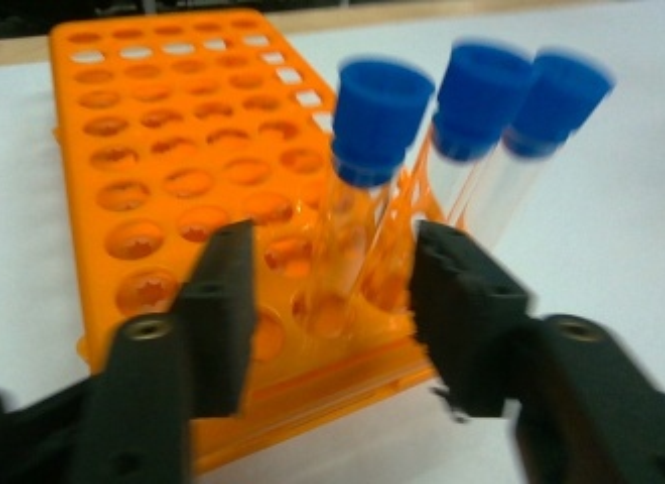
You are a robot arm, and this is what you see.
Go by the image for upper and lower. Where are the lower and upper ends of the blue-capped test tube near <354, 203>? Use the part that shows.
<320, 335> and <391, 61>
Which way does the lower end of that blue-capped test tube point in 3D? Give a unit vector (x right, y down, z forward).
x=-0.14, y=0.63, z=0.76
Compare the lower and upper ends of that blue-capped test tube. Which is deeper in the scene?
Lower
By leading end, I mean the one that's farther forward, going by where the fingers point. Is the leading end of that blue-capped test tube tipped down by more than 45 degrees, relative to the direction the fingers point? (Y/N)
Y
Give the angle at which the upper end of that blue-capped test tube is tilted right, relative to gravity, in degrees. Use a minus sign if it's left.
1
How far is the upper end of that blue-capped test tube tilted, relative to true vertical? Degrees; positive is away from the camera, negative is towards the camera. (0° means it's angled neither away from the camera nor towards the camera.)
-3
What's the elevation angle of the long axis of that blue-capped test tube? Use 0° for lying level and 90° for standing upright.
86 degrees
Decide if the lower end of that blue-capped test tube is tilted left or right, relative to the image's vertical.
Left
